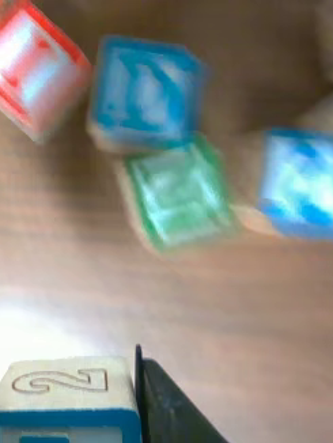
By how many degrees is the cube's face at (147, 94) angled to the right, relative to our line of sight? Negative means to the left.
10
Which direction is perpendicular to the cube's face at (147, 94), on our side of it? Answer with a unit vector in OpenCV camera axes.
x=0.22, y=0.05, z=-0.97
